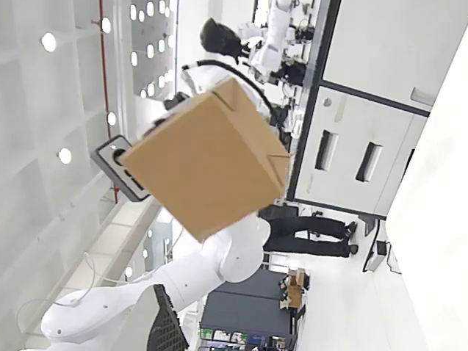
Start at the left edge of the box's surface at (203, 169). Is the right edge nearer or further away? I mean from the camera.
Nearer.

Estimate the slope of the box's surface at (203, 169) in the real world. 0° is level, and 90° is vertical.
88°.

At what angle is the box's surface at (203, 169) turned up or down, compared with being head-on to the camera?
Down by 19°.

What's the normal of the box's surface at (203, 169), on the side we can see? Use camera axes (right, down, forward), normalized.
[-0.15, 0.32, -0.93]

